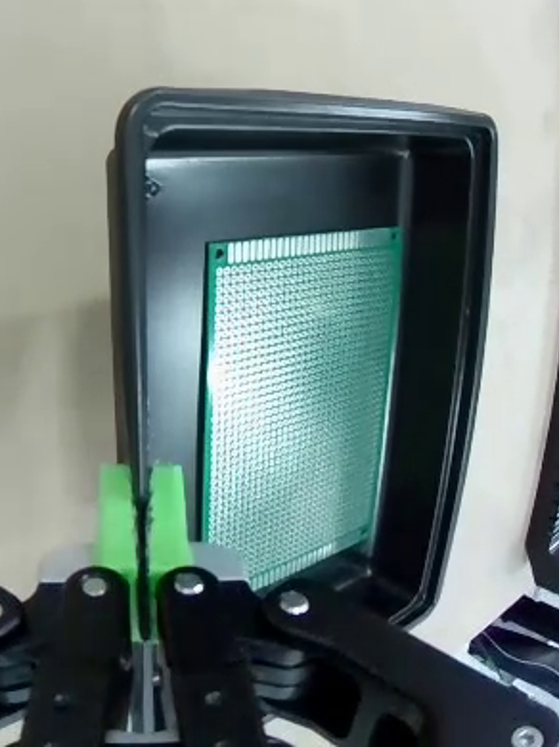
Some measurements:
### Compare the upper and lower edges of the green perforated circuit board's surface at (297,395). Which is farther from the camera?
lower

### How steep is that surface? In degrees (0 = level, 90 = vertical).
5°

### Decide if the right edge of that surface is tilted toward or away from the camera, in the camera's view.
away

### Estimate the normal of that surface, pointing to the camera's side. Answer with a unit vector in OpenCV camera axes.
(0.61, 0.31, -0.73)

